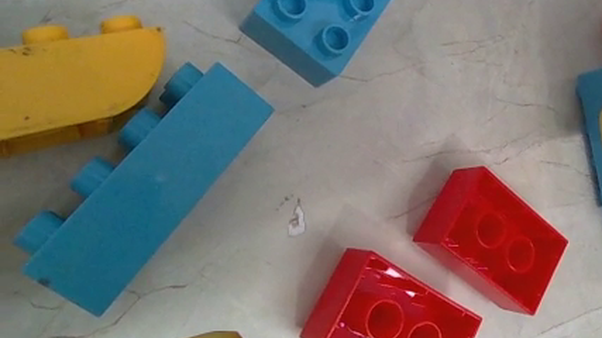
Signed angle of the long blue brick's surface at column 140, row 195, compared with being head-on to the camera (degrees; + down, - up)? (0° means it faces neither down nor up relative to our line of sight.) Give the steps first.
Normal (right, down, forward): x=0.30, y=-0.07, z=-0.95
Result: -2
